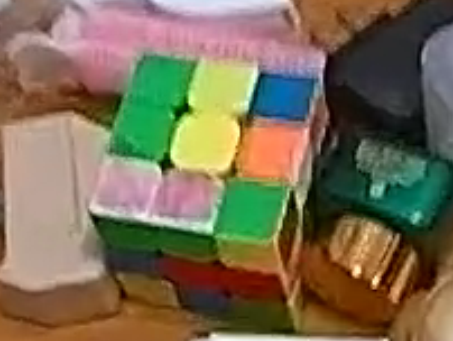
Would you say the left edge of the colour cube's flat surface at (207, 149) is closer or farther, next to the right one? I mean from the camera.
Farther.
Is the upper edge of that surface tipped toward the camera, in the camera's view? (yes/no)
No.
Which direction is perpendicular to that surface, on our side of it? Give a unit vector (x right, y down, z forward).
x=-0.15, y=-0.52, z=-0.84
